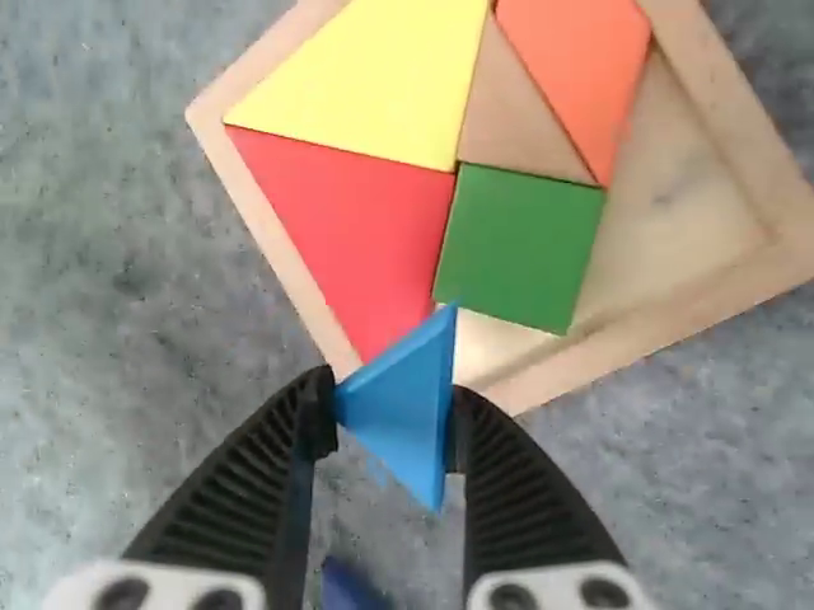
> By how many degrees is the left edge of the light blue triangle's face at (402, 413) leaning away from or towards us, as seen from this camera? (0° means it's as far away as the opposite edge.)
away by 17°
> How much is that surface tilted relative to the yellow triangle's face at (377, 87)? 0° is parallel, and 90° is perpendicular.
9°
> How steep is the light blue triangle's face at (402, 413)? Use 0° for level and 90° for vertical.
15°
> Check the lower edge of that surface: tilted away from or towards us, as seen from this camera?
away
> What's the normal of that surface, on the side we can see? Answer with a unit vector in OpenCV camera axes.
[-0.24, 0.34, -0.91]
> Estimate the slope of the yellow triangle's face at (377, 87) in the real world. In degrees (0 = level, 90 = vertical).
7°
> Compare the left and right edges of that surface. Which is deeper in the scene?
left
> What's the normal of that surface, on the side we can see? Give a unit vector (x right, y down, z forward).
[-0.36, 0.25, -0.90]
